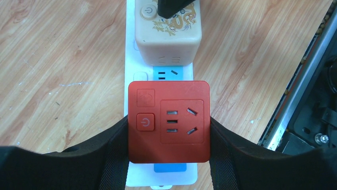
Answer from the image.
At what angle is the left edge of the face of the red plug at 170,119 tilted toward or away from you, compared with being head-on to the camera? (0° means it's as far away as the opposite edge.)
1° toward.
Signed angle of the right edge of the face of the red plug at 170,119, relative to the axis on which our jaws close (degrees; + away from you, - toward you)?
2
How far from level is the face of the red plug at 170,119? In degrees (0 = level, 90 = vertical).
5°.
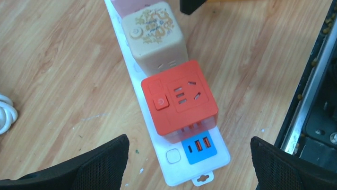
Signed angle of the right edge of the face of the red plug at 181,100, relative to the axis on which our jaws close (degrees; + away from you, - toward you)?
-5
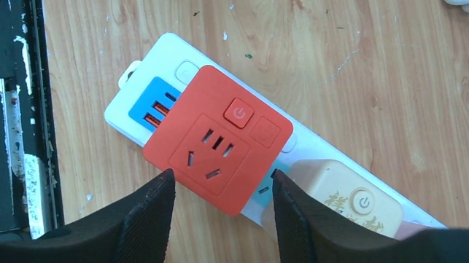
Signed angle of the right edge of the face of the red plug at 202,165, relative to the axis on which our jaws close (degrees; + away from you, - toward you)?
8
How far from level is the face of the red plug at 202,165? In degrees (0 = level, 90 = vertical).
2°.
